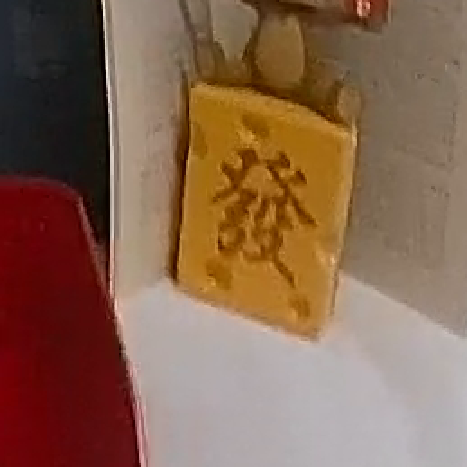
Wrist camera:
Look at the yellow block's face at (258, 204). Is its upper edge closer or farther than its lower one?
closer
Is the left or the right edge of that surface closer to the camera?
right
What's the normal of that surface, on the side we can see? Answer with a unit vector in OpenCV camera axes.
x=-0.22, y=0.25, z=-0.94
